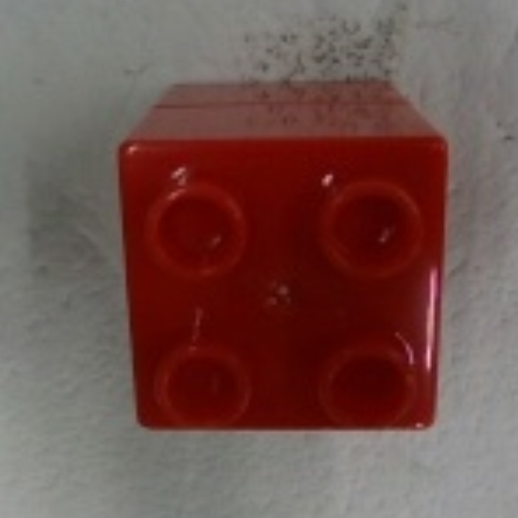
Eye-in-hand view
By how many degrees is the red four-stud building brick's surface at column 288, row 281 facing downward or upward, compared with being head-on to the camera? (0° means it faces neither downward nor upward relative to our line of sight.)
Downward by 21°
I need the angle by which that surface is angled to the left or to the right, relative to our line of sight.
To the right by 2°
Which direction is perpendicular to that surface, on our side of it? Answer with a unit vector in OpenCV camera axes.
(-0.01, 0.33, -0.94)
